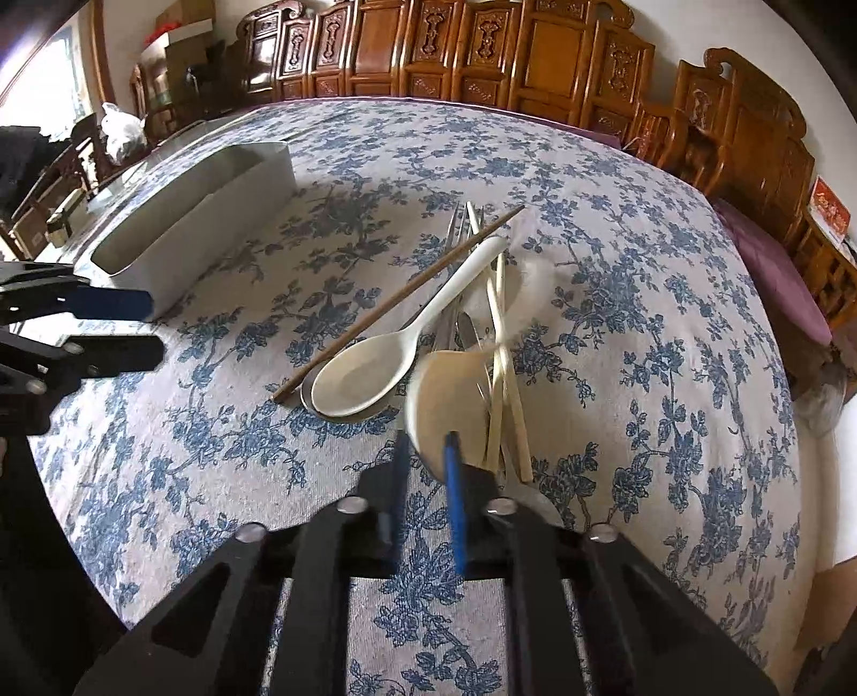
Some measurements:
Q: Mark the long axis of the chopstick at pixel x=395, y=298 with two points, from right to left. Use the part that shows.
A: x=525, y=206 and x=272, y=399
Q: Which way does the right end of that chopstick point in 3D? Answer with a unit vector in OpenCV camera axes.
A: (0.72, -0.62, 0.31)
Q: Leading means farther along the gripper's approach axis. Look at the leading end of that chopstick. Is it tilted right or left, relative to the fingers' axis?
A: right
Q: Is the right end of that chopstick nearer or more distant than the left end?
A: more distant
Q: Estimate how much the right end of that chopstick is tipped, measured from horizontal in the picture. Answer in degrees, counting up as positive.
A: 37
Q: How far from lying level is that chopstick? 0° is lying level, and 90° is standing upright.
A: 8°
